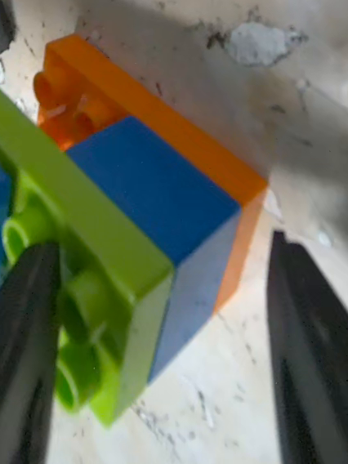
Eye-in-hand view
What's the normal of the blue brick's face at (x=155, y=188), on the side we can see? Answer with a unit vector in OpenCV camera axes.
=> (0.21, -0.61, -0.76)
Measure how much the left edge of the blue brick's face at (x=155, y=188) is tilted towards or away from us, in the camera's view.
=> towards us by 14 degrees
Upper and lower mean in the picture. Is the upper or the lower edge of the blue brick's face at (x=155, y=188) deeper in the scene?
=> the upper edge
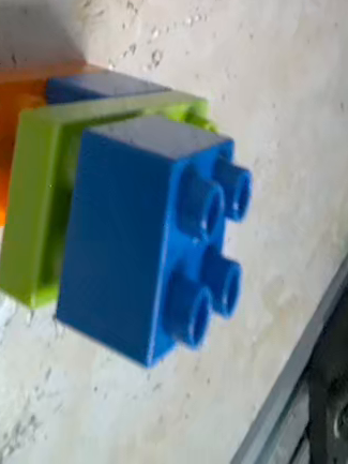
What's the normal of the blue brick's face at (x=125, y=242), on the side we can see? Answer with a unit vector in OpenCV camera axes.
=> (-0.34, 0.22, -0.91)
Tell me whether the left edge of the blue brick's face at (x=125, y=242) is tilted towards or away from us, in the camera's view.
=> away from us
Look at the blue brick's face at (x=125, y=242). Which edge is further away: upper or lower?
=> the lower edge
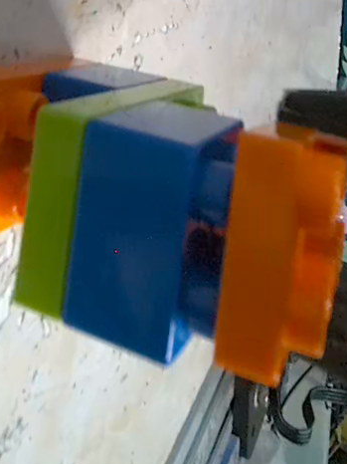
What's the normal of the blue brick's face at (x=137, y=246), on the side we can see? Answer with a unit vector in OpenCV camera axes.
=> (-0.30, 0.27, -0.91)
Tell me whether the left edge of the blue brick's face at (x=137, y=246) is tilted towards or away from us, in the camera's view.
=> away from us
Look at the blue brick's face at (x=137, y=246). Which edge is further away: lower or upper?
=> the lower edge
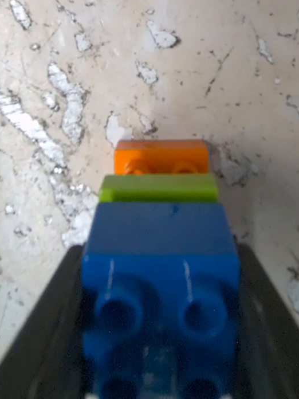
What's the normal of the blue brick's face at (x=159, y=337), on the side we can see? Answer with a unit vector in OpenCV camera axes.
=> (0.05, 0.30, -0.95)
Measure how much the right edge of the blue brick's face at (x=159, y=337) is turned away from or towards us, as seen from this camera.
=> away from us by 5 degrees
